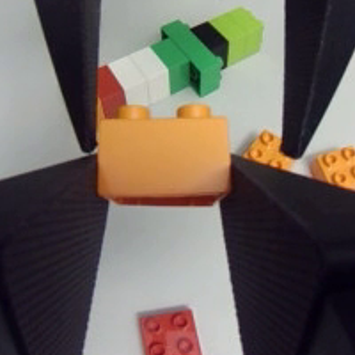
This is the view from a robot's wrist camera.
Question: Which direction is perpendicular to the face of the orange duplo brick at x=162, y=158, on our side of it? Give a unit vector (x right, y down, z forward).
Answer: x=0.01, y=-0.04, z=-1.00

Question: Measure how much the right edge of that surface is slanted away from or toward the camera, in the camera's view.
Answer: 2° toward the camera.

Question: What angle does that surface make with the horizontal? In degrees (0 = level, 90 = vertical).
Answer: 25°.

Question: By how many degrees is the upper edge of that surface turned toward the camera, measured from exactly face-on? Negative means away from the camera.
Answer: -5

